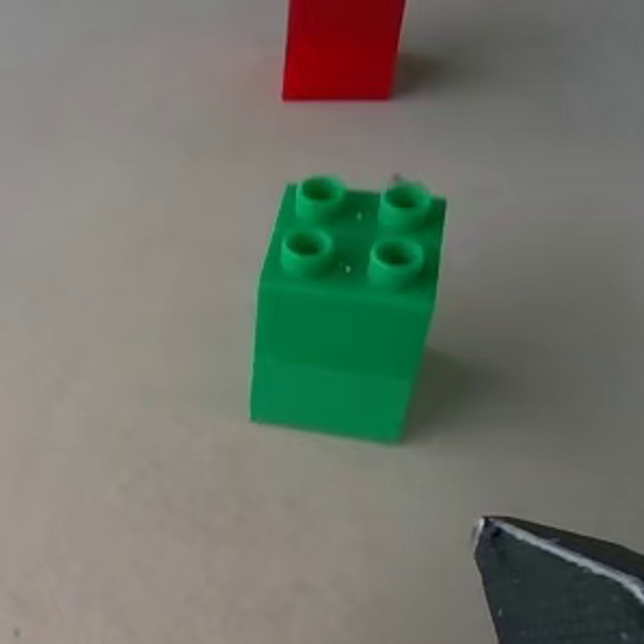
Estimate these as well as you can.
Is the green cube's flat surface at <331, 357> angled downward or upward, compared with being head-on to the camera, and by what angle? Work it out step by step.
Normal (right, down, forward): [-0.09, 0.57, -0.82]
Result: Down by 37 deg
